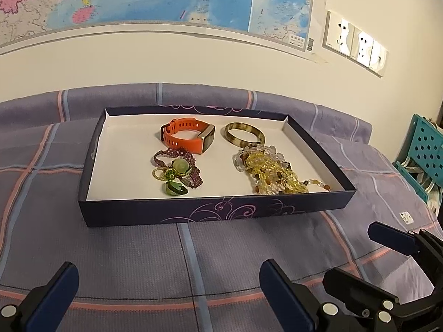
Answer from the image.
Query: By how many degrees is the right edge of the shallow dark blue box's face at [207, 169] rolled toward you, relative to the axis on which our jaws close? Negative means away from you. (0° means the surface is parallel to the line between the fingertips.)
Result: -3
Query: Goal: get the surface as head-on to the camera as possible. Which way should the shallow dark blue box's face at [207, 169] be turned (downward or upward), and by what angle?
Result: Turn it downward by 51°.
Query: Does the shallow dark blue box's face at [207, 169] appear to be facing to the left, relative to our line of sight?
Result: No.
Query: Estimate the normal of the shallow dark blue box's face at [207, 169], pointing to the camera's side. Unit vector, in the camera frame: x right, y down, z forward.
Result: x=0.22, y=-0.78, z=-0.59
